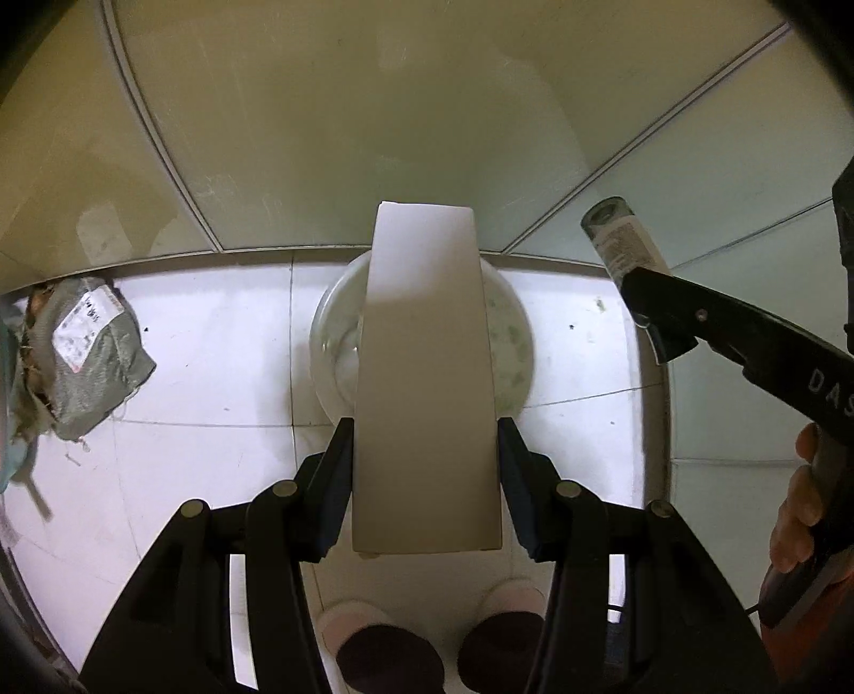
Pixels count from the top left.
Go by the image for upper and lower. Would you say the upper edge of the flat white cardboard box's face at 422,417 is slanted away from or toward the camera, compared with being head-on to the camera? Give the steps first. Normal (right, down, forward): x=0.07, y=-0.40, z=-0.91
Result: away
